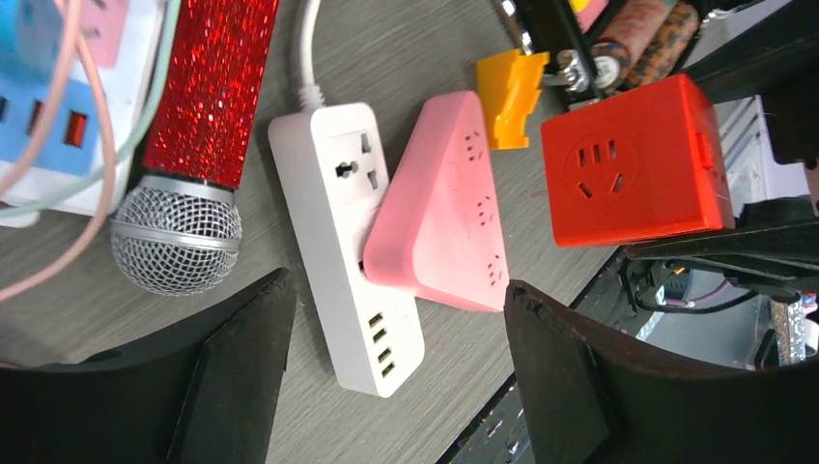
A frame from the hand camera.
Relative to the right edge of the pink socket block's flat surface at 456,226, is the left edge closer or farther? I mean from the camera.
Closer
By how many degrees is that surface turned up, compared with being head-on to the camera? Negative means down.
5
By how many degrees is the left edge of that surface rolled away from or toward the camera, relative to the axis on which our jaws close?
Toward by 55 deg
